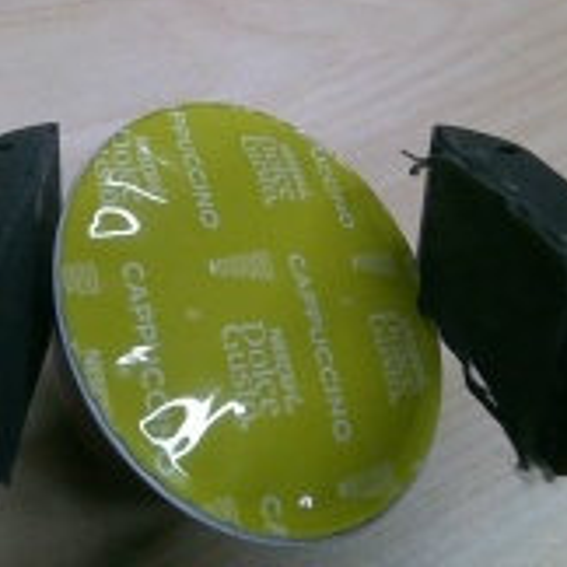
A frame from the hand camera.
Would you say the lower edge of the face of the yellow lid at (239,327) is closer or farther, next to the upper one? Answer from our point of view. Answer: closer
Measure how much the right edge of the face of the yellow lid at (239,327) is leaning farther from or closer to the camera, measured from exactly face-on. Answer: farther by 16°
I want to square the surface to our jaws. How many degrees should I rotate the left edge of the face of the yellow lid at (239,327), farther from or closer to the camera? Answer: turn it farther from the camera by 11°
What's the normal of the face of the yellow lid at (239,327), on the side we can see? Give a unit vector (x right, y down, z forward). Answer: x=0.30, y=-0.38, z=-0.88
